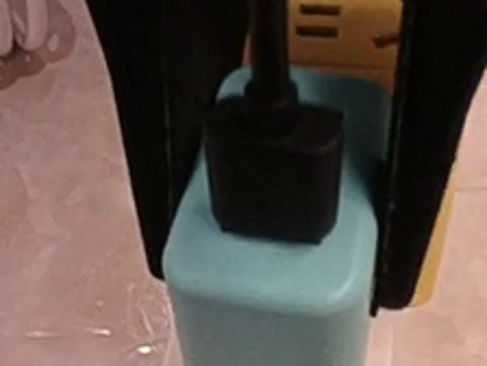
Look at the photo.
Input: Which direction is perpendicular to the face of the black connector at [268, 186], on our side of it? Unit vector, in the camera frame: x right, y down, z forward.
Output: [-0.25, 0.71, -0.66]
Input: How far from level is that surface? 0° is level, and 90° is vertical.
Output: 86 degrees
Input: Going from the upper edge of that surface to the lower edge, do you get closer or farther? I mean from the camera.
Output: farther
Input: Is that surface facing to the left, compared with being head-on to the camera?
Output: yep
